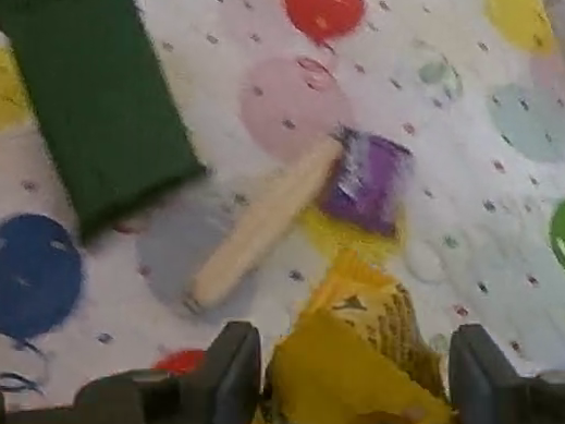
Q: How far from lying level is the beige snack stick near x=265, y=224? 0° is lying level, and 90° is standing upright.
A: 0°
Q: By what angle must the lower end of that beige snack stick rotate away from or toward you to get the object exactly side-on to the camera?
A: turn it away from me by 28°
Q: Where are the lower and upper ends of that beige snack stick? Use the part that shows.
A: x=190, y=308 and x=340, y=139
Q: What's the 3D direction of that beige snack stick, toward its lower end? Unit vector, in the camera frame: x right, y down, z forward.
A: x=-0.58, y=0.65, z=-0.49
